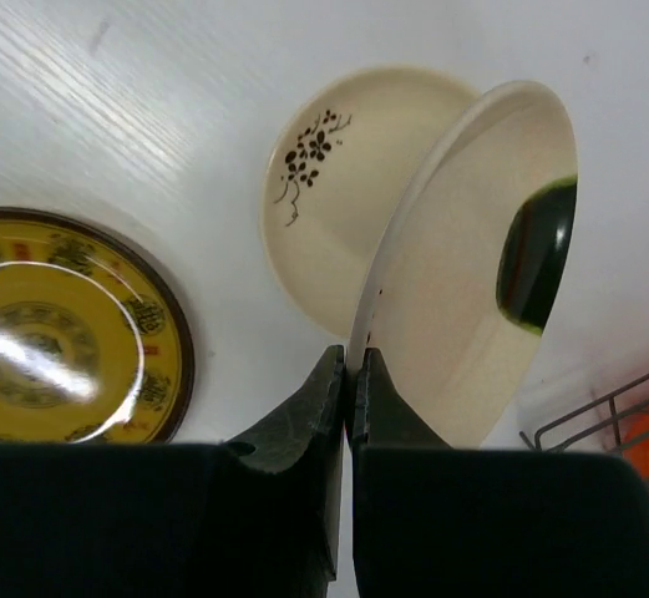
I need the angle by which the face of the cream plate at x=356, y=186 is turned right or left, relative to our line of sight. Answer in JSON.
{"direction": "right", "degrees": 17}
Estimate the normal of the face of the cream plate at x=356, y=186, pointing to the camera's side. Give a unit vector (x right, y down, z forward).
(0.23, 0.23, -0.95)
